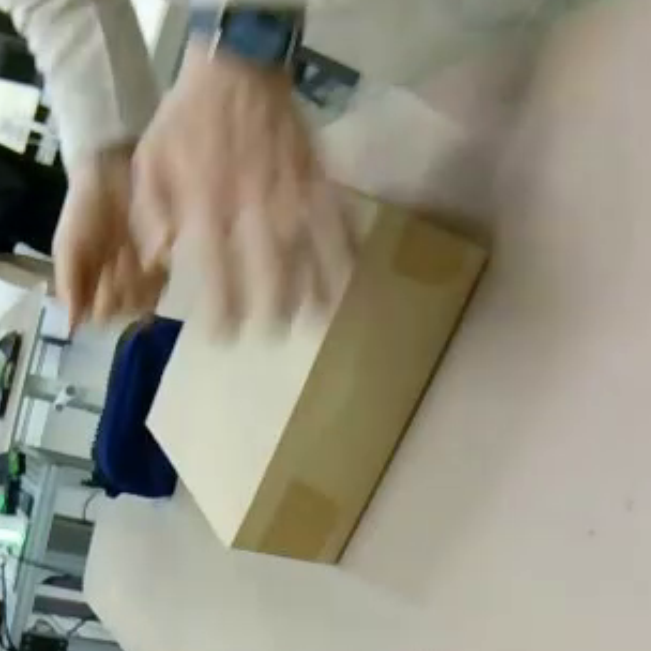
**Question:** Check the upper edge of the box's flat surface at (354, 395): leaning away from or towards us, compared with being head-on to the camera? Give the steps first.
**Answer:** Normal (right, down, forward): x=0.42, y=0.33, z=-0.84
Result: towards us

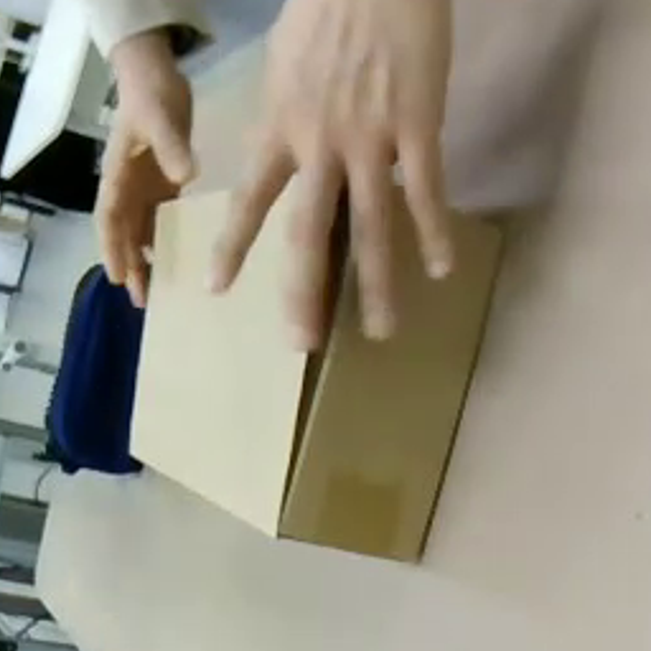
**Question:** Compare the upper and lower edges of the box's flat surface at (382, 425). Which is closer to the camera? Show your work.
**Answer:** Normal (right, down, forward): x=0.45, y=0.08, z=-0.89
Result: the upper edge

